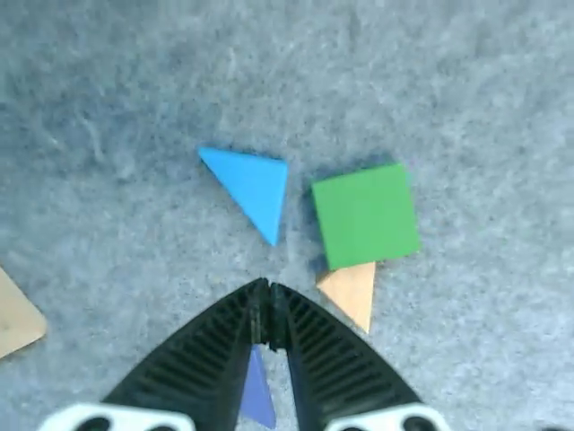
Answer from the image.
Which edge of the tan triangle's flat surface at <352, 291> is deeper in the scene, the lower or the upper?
The lower edge.
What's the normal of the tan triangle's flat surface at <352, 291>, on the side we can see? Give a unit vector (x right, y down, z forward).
x=0.01, y=0.31, z=-0.95
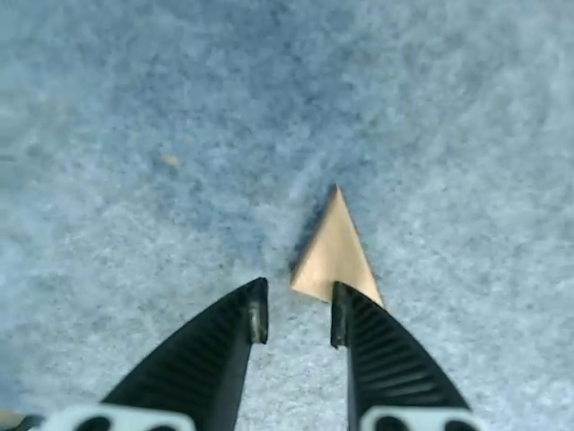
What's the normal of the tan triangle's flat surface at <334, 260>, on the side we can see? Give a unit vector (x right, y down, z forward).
x=-0.02, y=0.43, z=-0.90
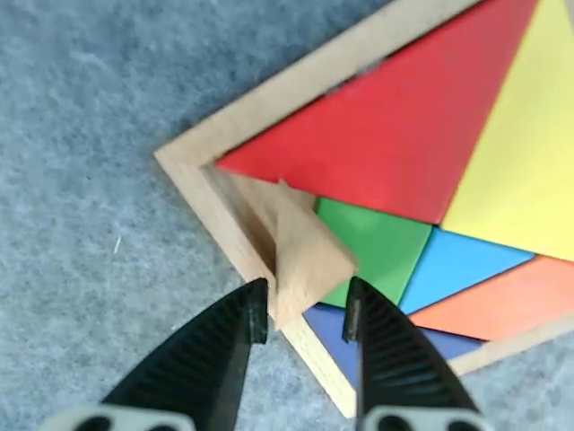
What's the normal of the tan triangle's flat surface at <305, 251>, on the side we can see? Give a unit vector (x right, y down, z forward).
x=-0.14, y=0.34, z=-0.93
